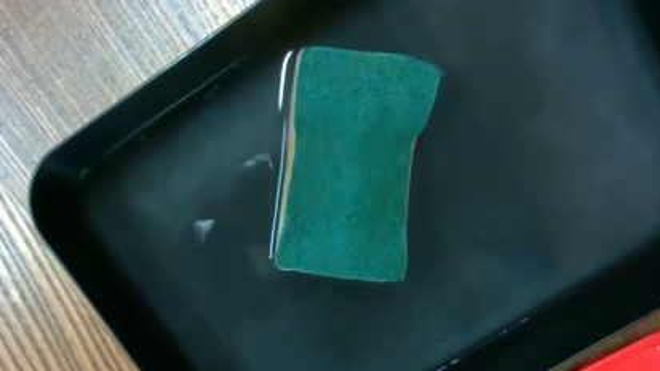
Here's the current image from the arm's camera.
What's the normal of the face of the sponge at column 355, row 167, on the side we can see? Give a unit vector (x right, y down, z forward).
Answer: [0.05, 0.01, -1.00]
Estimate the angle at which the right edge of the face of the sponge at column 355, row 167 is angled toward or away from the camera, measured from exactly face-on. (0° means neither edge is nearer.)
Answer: 6 degrees away from the camera
